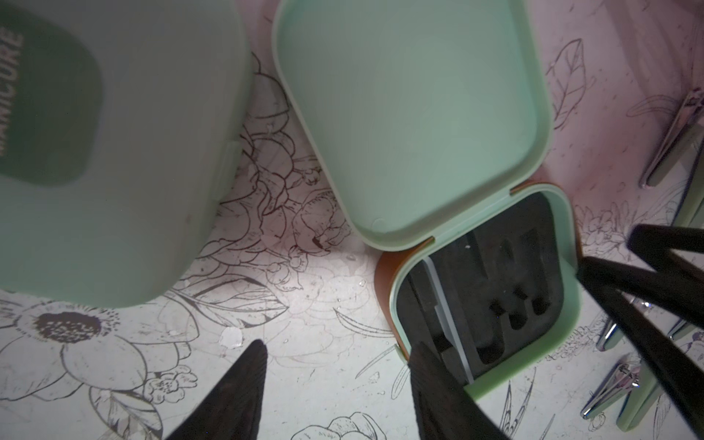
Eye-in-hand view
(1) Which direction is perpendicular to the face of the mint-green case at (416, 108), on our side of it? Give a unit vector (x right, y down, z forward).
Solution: (0.24, 0.27, -0.93)
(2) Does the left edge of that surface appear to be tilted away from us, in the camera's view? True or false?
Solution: false
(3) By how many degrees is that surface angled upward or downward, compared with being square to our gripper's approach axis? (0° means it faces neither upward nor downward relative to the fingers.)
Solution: 11° up
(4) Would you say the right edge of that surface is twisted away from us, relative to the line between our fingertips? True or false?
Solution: true
